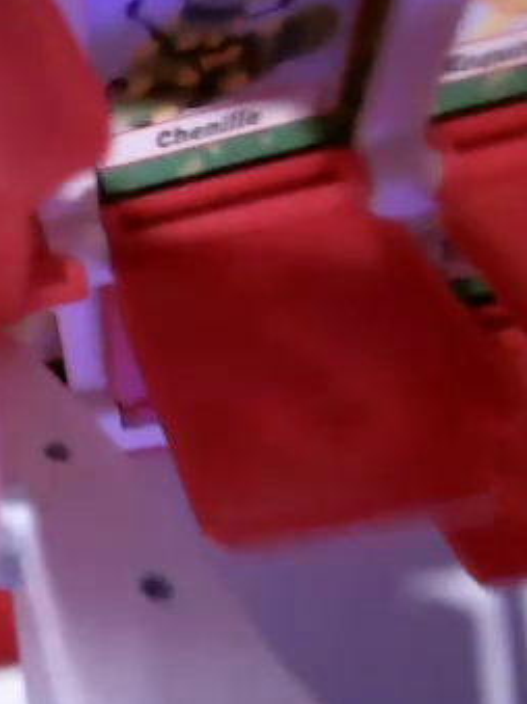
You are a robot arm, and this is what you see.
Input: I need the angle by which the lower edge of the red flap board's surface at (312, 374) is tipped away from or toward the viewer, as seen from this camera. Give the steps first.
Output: Normal (right, down, forward): (0.12, -0.54, -0.84)
Result: 31 deg toward
